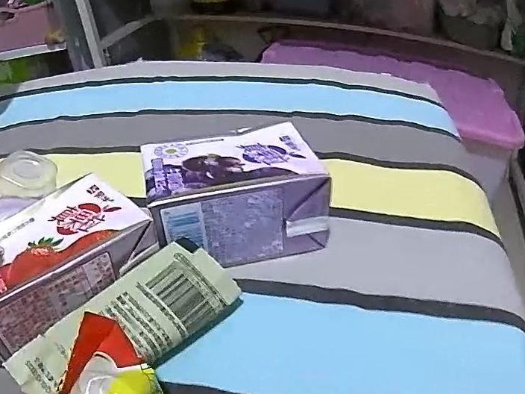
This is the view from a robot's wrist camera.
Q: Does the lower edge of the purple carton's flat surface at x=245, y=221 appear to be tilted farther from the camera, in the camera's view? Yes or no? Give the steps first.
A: Normal (right, down, forward): x=0.30, y=0.47, z=-0.83
Result: Yes
